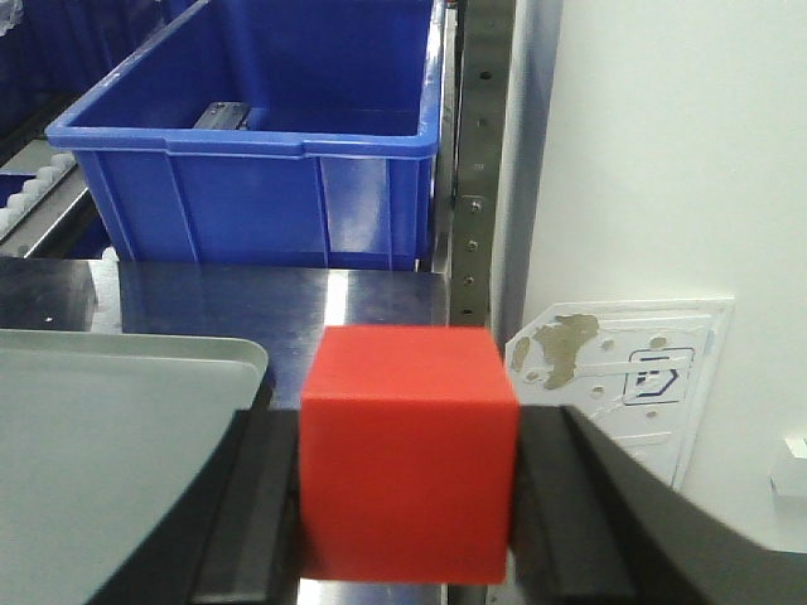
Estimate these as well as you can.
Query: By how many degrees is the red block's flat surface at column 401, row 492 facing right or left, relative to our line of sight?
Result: 7 degrees right
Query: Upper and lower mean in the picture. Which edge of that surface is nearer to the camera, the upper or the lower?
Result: The upper edge
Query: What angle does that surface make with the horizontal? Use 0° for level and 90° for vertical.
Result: 83 degrees
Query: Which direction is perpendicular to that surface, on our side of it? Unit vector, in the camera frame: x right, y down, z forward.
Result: [0.10, 0.43, -0.90]
